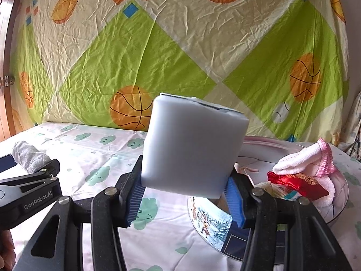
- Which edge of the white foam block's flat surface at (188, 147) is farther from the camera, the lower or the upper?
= The lower edge
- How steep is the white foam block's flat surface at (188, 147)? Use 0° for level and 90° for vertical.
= 86 deg
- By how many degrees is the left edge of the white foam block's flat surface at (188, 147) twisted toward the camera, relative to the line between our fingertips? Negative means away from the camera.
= -3
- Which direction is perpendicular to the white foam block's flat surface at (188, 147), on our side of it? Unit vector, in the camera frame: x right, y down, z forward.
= x=-0.07, y=0.29, z=-0.95
